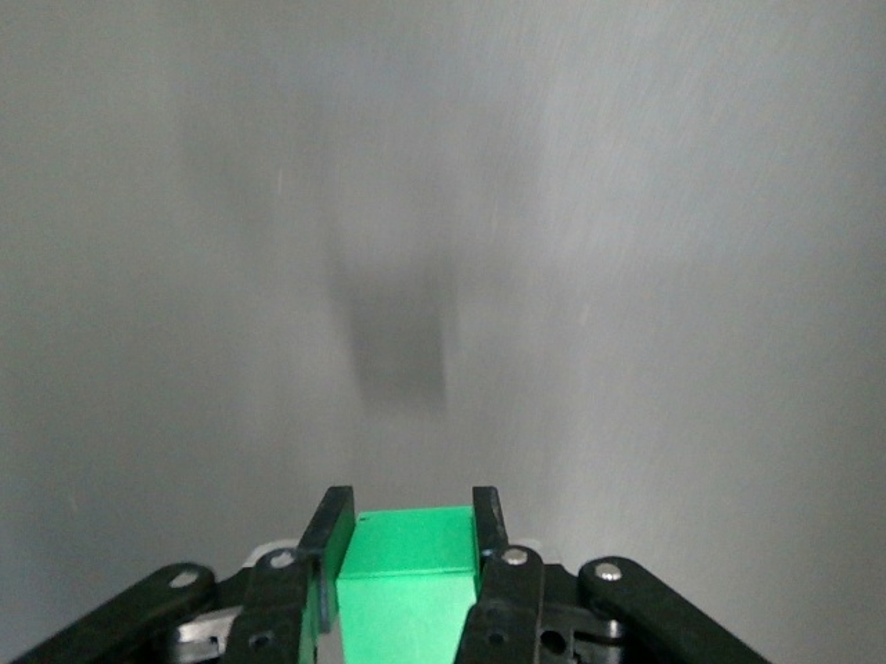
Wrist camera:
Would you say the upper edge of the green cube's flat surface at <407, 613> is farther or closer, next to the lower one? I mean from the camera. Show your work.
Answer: Normal (right, down, forward): x=-0.02, y=0.09, z=-1.00
Result: closer
